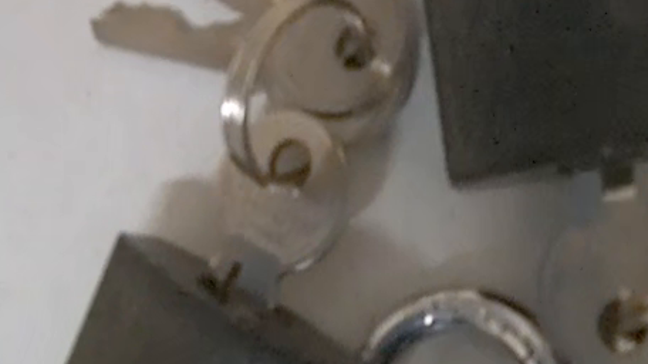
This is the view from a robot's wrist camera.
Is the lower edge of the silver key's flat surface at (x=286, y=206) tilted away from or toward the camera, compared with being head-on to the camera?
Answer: toward the camera
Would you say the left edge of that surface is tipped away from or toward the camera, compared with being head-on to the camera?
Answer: away from the camera
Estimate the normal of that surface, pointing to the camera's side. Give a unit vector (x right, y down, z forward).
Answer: x=-0.29, y=-0.25, z=-0.93
